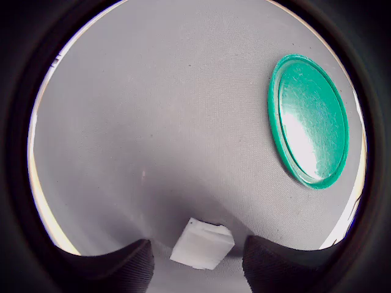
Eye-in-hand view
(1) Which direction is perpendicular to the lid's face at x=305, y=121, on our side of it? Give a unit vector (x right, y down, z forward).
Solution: [-0.04, 0.01, -1.00]
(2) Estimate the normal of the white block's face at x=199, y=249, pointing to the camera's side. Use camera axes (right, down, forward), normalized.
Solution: [-0.09, -0.04, -1.00]
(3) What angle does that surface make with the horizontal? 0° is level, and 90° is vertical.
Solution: 3 deg
